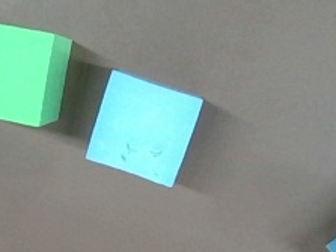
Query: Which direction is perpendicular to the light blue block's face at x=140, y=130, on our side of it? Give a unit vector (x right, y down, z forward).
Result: x=-0.01, y=0.08, z=-1.00
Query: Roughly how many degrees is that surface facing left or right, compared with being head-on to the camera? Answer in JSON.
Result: {"direction": "left", "degrees": 3}
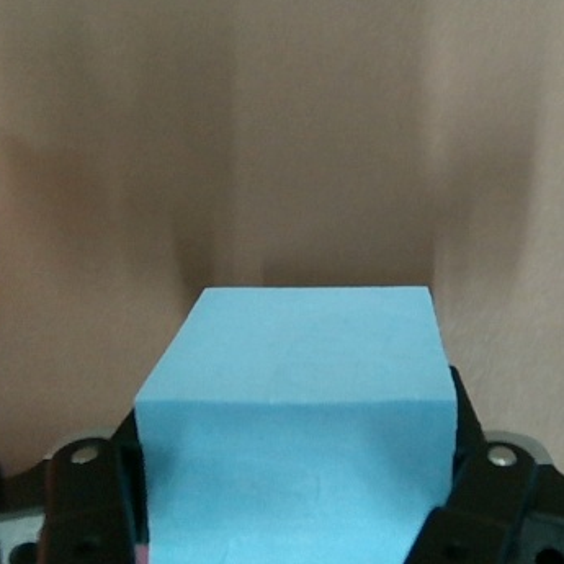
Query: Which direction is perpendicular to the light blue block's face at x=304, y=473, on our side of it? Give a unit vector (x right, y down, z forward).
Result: x=-0.10, y=0.32, z=-0.94
